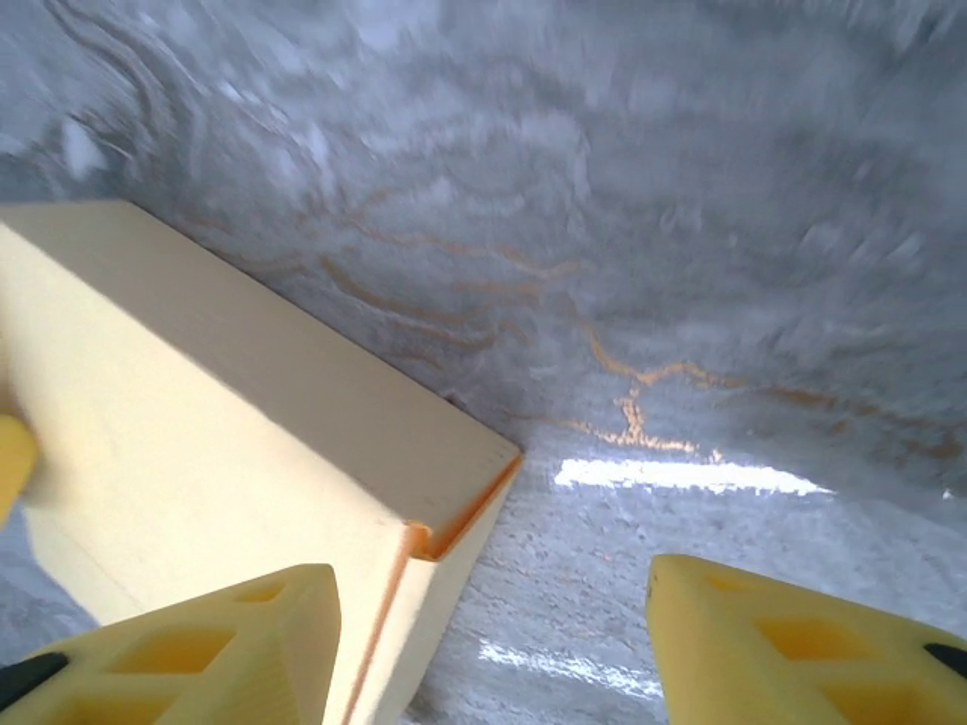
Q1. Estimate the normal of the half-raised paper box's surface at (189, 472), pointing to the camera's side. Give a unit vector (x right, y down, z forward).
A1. [-0.50, 0.31, -0.81]

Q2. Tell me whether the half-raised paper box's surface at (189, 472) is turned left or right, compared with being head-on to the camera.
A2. Left

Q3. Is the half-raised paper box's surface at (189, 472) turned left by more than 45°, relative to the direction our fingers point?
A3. No

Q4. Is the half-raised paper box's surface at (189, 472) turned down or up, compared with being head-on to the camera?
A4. Down

